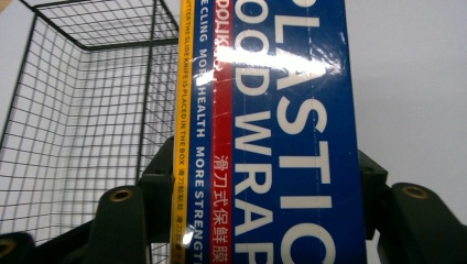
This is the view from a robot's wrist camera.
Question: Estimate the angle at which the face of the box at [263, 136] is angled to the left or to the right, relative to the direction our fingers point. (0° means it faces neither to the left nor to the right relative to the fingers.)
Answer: 1 degree to the left

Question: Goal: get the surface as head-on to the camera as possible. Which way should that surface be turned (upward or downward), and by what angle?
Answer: Turn it 8 degrees downward

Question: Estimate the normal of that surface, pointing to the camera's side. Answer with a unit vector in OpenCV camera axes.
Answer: x=-0.01, y=-0.16, z=-0.99

